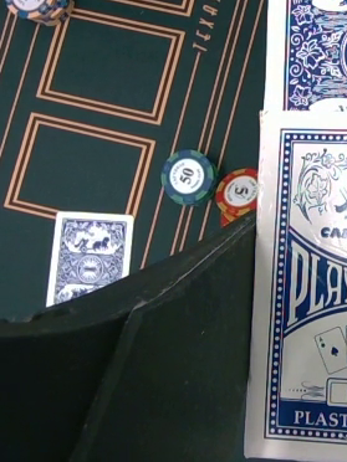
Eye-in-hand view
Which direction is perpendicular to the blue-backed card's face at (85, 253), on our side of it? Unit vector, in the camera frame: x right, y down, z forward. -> (-0.44, 0.03, -0.90)
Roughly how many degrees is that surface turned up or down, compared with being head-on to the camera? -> 4 degrees down
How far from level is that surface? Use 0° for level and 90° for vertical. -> 0 degrees
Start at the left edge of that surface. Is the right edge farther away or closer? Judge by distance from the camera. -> closer
